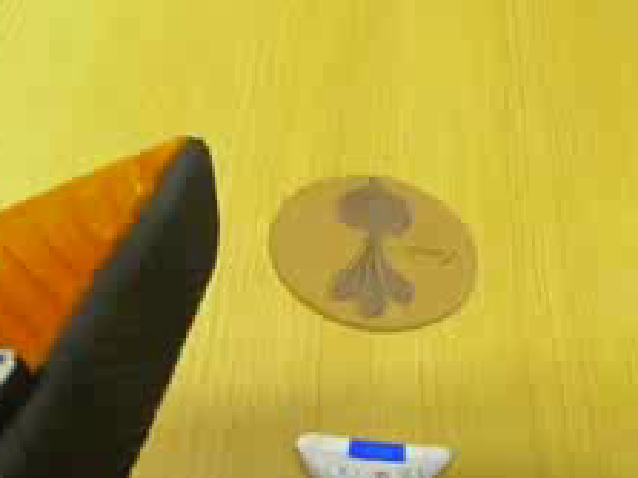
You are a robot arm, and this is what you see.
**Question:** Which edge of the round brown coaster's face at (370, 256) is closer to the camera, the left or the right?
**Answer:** Left.

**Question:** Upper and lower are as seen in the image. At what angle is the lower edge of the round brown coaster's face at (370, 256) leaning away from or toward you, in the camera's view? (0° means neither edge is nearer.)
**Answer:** Toward by 27 deg.

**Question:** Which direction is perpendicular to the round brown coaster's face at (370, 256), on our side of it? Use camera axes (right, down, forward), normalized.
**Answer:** [0.25, -0.45, -0.86]

